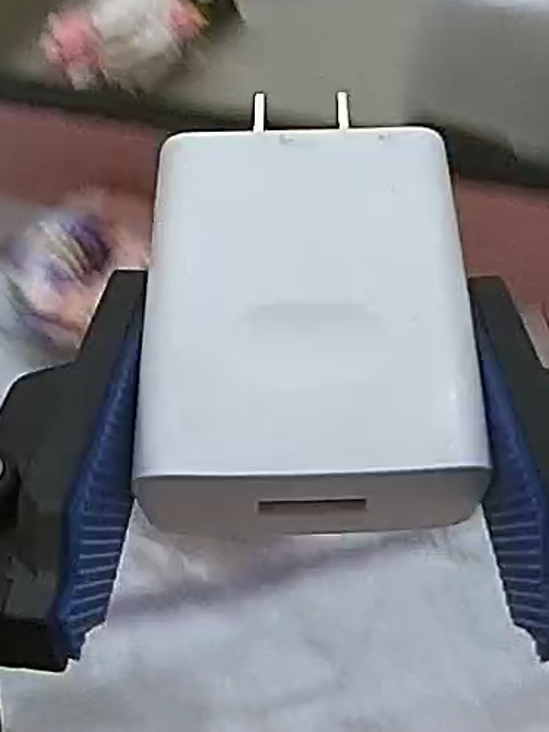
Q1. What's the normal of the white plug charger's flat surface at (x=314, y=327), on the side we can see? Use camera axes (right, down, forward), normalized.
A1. x=-0.05, y=-0.47, z=-0.88

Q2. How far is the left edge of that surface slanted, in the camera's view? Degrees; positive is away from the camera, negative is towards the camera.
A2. 1

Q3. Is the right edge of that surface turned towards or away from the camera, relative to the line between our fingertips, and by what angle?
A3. Towards the camera by 2 degrees.

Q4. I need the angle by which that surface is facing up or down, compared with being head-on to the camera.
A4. Up by 30 degrees.

